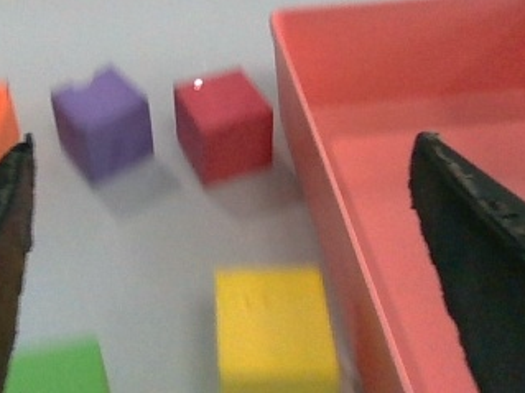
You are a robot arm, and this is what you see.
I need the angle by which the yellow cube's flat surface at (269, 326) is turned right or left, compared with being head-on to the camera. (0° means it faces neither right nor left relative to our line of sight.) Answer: 4 degrees right
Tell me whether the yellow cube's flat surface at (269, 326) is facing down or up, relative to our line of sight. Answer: up
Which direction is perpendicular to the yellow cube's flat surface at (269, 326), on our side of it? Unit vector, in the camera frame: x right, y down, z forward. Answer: (0.04, -0.62, -0.78)
